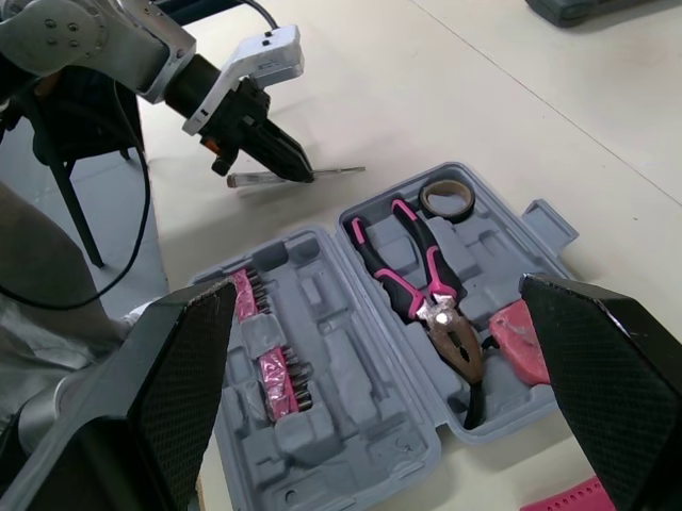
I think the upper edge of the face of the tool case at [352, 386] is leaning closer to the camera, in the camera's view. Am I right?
No.
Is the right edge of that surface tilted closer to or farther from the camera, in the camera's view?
Closer.
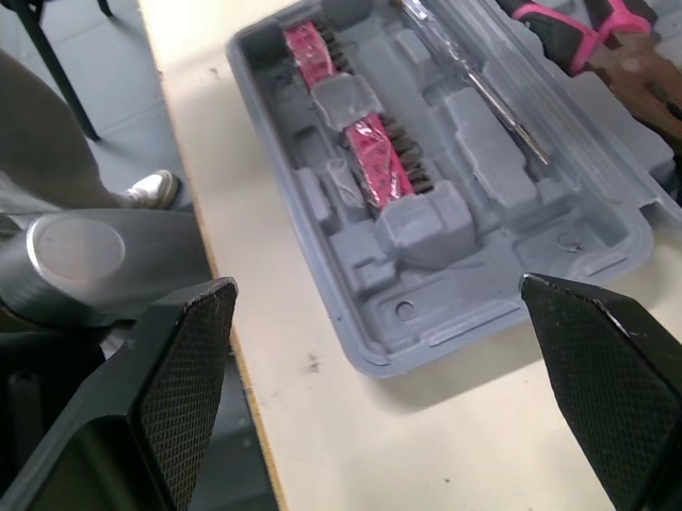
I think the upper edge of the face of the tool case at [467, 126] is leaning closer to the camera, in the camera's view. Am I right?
No.
